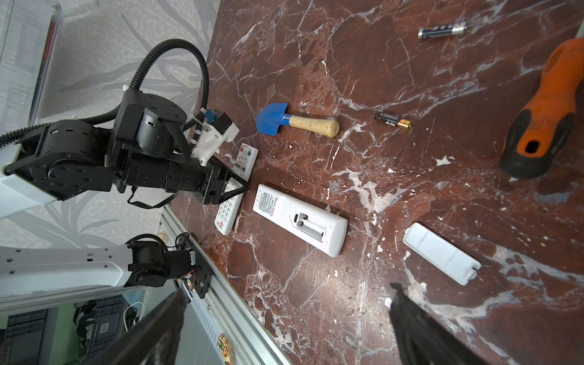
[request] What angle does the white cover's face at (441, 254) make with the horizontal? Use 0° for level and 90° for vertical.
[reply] 1 degree
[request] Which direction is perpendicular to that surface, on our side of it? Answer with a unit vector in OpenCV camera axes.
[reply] (-0.66, -0.14, -0.74)
